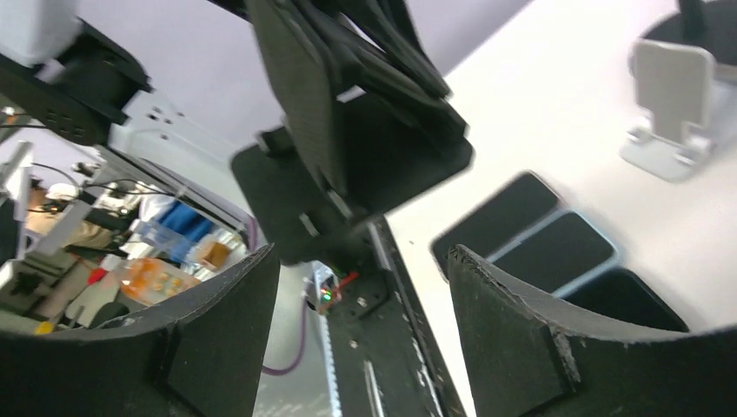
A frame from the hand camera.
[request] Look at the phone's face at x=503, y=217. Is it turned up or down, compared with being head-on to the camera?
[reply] Up.
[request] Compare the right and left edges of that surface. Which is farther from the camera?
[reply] Left.
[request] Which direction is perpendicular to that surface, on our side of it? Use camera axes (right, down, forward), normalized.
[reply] (-0.65, -0.56, -0.52)
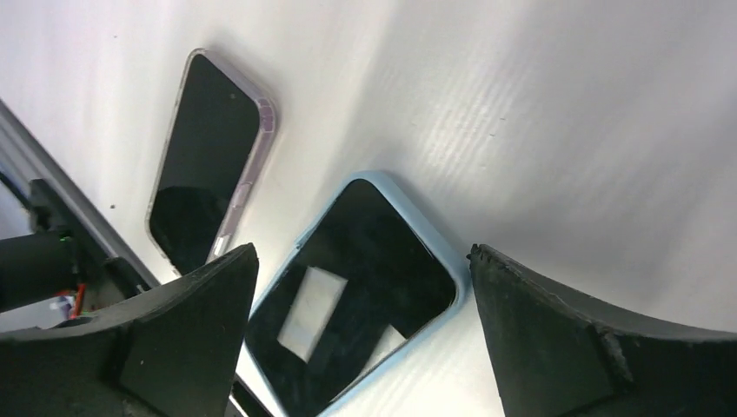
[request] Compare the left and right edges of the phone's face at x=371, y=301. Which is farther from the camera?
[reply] Left.
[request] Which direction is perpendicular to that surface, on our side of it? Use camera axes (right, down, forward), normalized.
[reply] (-0.48, 0.19, -0.85)
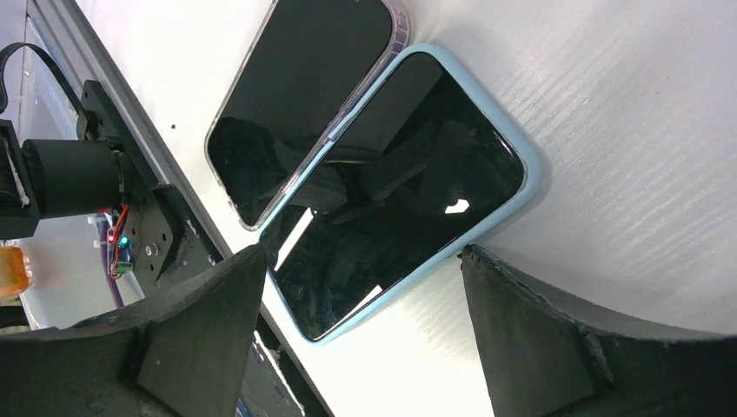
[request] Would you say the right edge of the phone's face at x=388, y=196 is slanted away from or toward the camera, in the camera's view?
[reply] Toward.
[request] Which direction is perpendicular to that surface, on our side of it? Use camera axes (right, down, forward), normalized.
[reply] (-0.59, 0.13, -0.79)
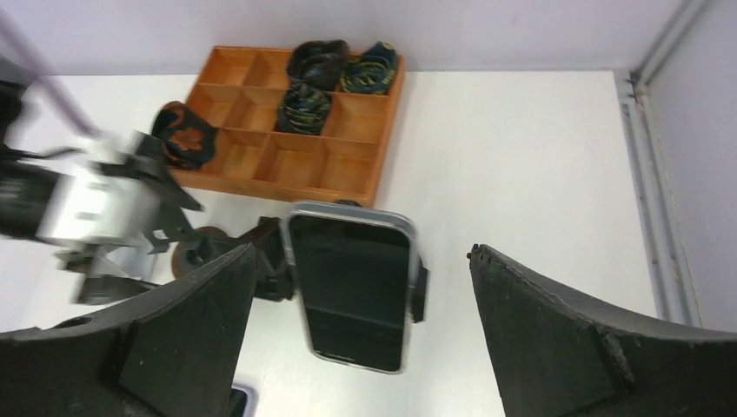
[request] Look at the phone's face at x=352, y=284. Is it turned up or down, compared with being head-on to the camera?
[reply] Down.
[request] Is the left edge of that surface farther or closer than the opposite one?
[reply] Farther.
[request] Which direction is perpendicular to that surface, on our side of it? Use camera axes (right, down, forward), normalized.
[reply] (-0.22, 0.58, -0.78)
